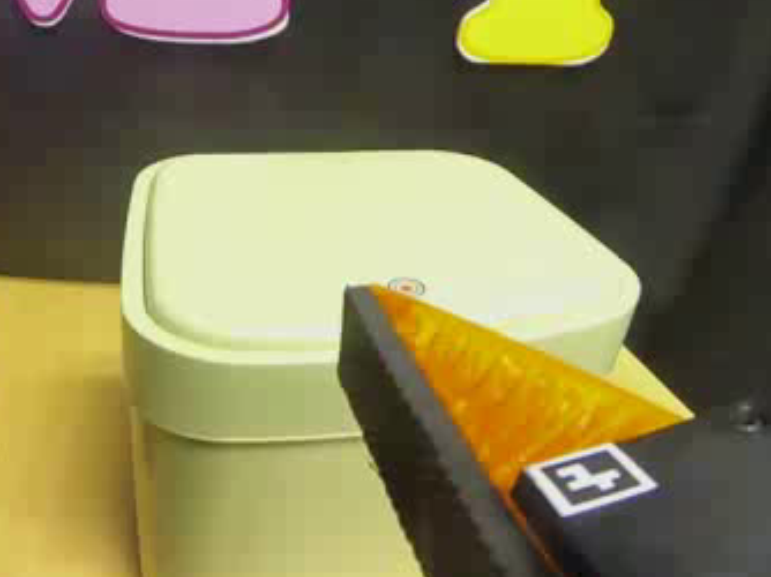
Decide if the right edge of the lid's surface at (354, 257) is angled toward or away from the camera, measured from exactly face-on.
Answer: Away
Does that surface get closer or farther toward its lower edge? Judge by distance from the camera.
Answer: Closer
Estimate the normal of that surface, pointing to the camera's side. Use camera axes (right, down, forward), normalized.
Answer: x=0.13, y=-0.83, z=-0.54
